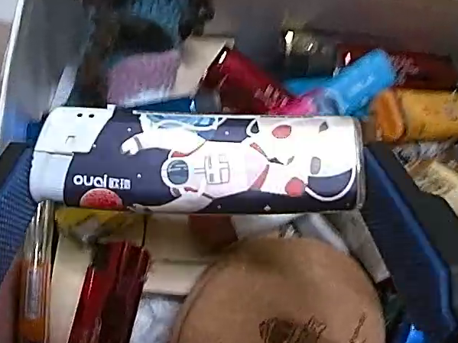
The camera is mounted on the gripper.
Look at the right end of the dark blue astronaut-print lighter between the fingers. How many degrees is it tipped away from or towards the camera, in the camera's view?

1 degree away

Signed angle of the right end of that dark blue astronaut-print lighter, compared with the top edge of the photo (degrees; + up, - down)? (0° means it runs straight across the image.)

-2

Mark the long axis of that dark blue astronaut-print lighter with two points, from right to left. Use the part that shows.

[363, 165] and [31, 154]

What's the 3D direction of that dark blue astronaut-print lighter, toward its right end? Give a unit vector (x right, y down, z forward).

x=1.00, y=0.02, z=0.07

